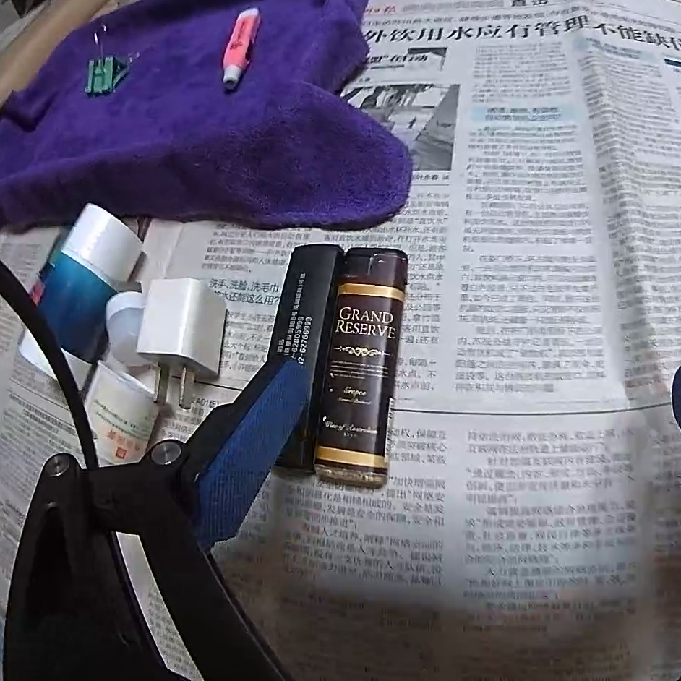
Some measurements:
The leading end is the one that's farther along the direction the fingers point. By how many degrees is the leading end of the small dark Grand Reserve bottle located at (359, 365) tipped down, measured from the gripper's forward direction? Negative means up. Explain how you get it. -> Ends: upper (378, 246); lower (346, 484)
Axis, lower to upper (right, down, forward): (0.17, -0.94, 0.28)
Fingers: (0.30, -0.47, 0.83)
Result: -43
